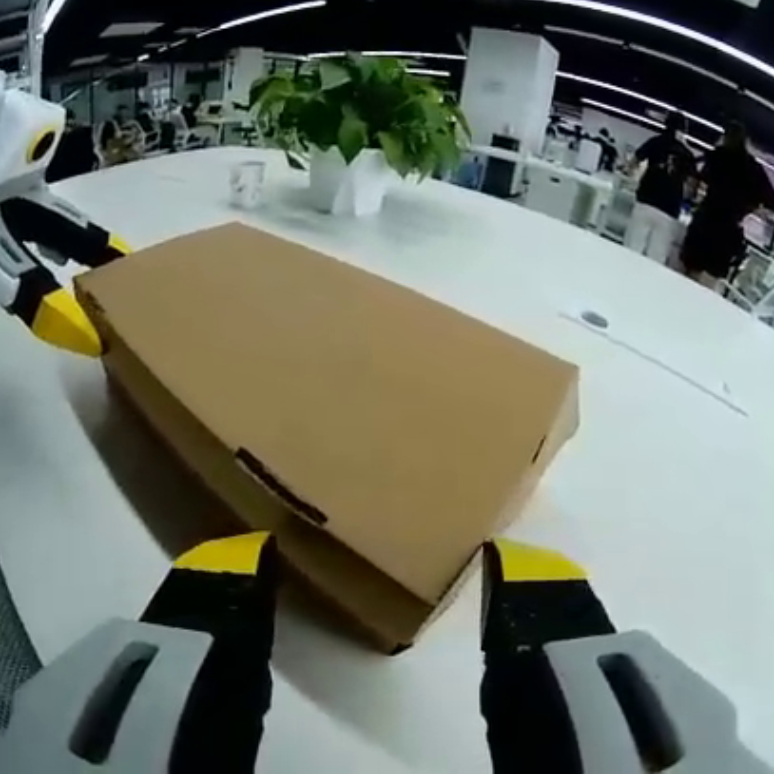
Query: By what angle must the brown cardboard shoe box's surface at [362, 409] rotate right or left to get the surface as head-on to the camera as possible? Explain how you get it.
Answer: Normal (right, down, forward): x=0.08, y=-0.75, z=-0.65
Result: Turn it left by 3 deg
